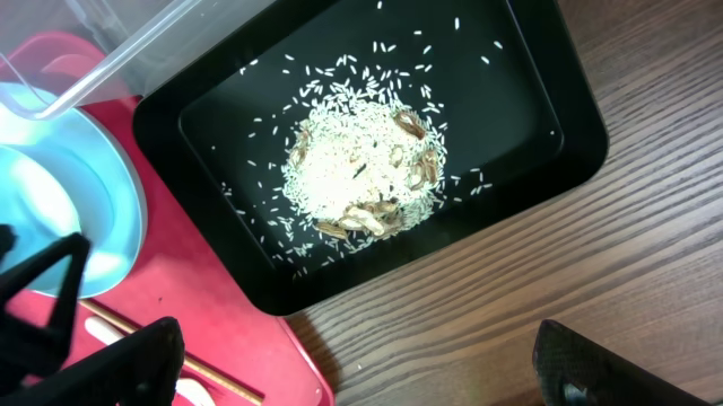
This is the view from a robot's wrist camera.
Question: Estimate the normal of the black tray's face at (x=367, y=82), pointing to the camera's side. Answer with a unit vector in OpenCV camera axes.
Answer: x=-0.11, y=0.32, z=-0.94

